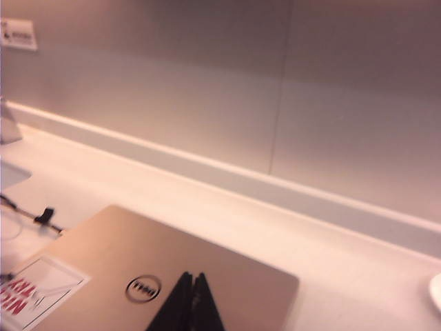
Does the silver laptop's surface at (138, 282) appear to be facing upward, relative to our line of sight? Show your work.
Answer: Normal (right, down, forward): x=0.05, y=-0.89, z=-0.46
Result: yes
